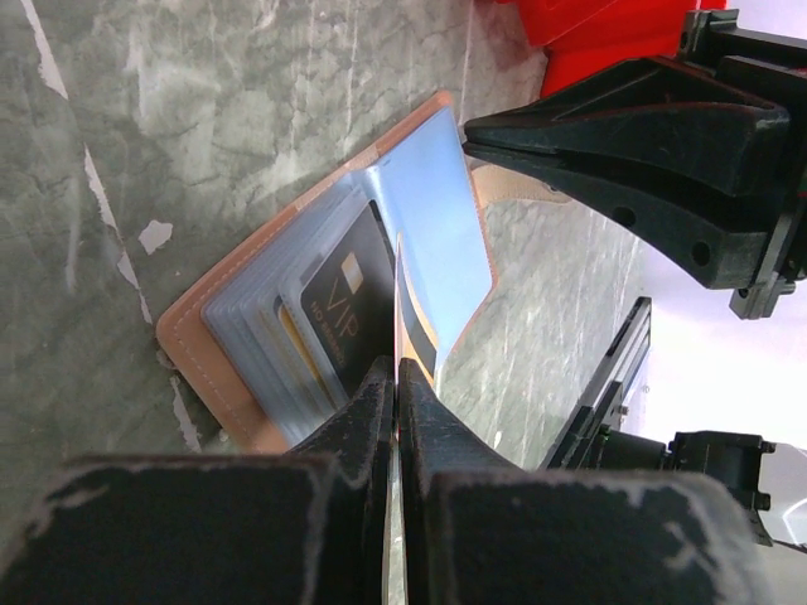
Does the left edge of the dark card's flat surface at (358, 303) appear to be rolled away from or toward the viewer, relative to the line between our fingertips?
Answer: Toward the viewer
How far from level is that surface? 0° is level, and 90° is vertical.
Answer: 12°
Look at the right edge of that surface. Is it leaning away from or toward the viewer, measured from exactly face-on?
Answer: Away from the viewer
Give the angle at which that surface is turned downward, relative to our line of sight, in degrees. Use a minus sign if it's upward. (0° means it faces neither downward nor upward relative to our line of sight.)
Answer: -6
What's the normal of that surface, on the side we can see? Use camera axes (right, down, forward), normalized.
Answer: [0.87, -0.06, -0.49]
